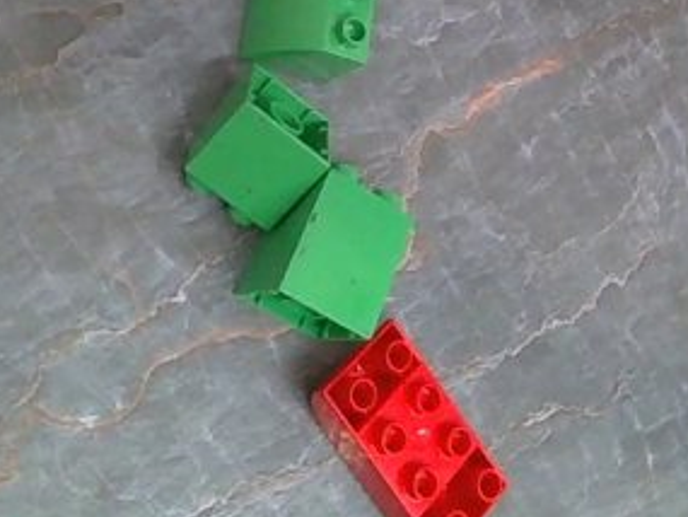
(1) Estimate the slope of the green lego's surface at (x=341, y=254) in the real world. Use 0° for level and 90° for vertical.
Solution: 1 degree.
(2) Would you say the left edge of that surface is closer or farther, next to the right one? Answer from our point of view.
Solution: Closer.
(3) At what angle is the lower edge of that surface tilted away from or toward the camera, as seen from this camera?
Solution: 5 degrees toward the camera.
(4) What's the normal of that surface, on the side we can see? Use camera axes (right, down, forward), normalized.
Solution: [0.47, -0.07, -0.88]
